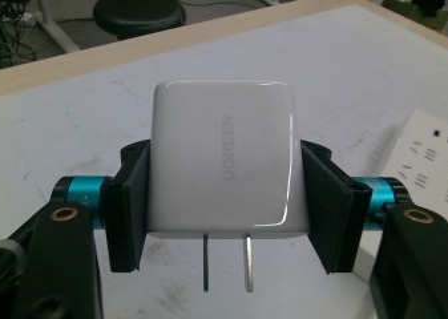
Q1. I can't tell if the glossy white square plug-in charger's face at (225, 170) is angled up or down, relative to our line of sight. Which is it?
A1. up

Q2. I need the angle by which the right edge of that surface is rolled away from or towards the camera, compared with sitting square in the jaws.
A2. 2° towards

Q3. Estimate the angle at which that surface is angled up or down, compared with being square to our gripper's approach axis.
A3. 33° up

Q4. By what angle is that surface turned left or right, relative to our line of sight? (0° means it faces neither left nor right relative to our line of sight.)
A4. 3° right

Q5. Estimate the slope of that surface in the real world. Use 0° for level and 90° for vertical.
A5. 26°

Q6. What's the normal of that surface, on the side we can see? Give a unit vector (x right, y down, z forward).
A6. x=0.05, y=-0.27, z=-0.96

